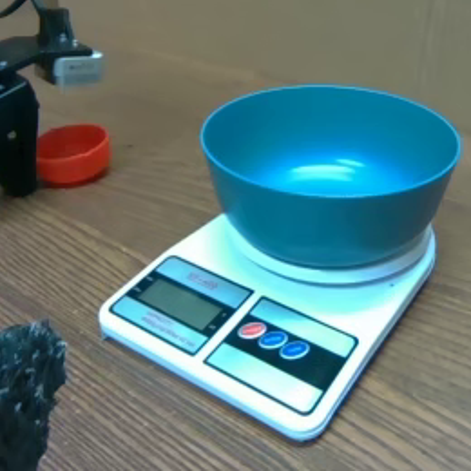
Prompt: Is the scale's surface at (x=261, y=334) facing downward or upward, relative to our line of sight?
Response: up

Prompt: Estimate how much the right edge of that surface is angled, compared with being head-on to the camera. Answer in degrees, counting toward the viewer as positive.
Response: 6

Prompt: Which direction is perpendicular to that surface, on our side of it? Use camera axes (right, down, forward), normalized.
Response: (-0.09, -0.77, -0.63)

